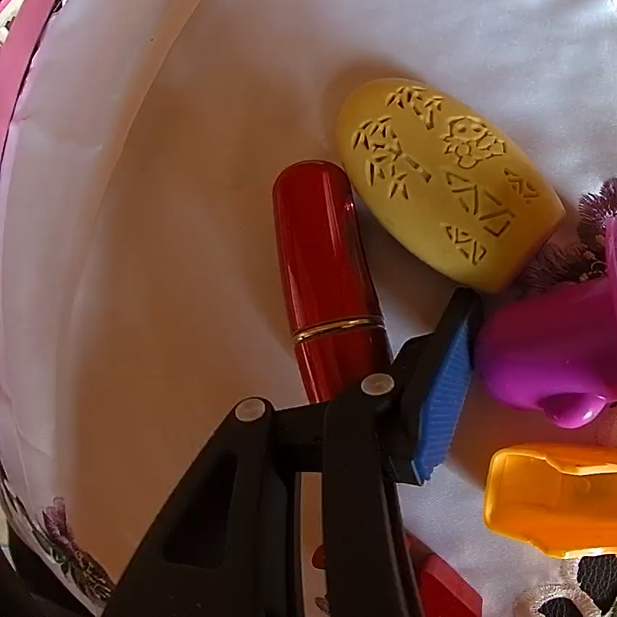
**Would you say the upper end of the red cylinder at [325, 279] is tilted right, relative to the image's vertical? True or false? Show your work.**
Ends: upper [307, 161]; lower [355, 394]
Result: false

